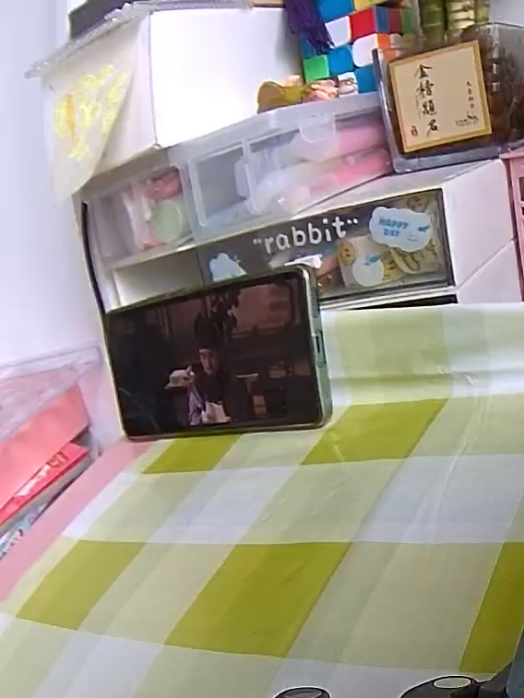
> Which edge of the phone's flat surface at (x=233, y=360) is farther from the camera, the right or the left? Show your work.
Normal (right, down, forward): [-0.62, 0.18, -0.77]
Result: the left edge
